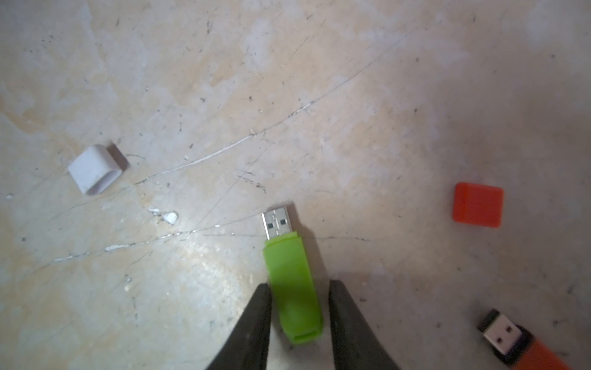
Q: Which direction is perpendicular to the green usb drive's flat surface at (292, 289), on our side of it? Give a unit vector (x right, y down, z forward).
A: (-0.02, -0.04, -1.00)
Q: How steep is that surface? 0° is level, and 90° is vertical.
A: 2°
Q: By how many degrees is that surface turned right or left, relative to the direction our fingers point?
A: 0°
